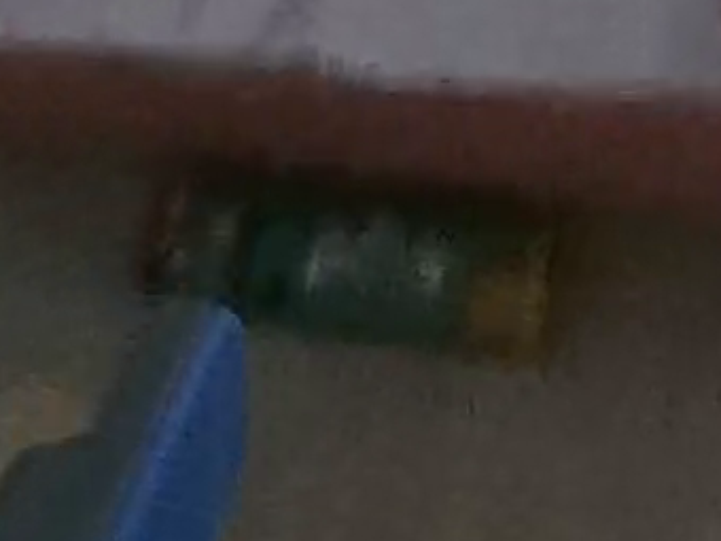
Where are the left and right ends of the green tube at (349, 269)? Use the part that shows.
(148, 232) and (551, 300)
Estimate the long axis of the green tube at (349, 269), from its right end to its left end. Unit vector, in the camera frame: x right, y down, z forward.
x=-0.90, y=-0.15, z=0.42
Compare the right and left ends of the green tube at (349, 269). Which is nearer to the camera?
Right
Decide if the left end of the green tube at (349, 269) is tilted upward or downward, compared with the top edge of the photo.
Up
